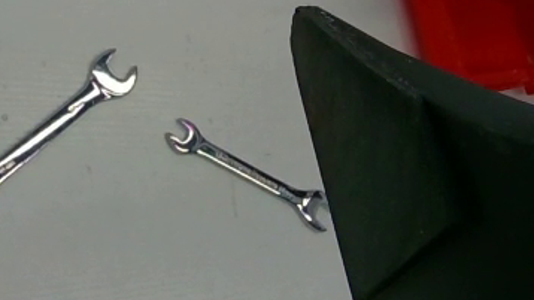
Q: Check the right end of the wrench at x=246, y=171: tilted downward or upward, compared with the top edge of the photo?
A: down
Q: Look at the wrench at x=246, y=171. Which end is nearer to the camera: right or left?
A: left
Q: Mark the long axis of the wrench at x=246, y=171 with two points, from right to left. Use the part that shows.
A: x=331, y=216 and x=168, y=129
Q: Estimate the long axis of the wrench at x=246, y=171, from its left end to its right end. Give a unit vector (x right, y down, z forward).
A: x=0.80, y=0.41, z=0.44
